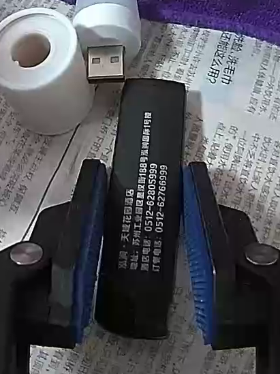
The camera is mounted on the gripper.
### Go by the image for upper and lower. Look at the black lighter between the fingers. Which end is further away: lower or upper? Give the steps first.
Ends: upper <153, 78>; lower <132, 339>
Axis, lower to upper (right, down, forward): [0.08, -0.97, 0.23]
Result: Upper

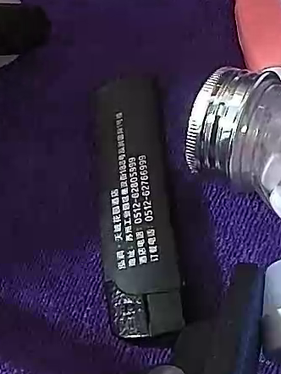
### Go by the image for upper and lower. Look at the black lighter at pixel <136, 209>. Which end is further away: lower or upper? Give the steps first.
Ends: upper <130, 78>; lower <149, 339>
Axis, lower to upper (right, down, forward): [-0.06, -0.88, 0.48]
Result: Upper

